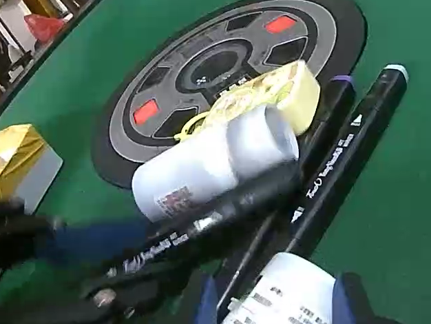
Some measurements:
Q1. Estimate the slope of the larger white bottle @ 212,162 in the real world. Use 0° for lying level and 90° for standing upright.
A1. 7 degrees

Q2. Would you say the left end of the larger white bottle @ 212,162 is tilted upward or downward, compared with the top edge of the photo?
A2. Downward

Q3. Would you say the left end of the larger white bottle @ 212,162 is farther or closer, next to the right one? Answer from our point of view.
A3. Farther

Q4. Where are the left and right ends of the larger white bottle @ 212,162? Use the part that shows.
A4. 134,200 and 291,125

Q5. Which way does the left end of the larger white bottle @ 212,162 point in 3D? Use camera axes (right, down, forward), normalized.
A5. x=-0.82, y=0.39, z=0.42

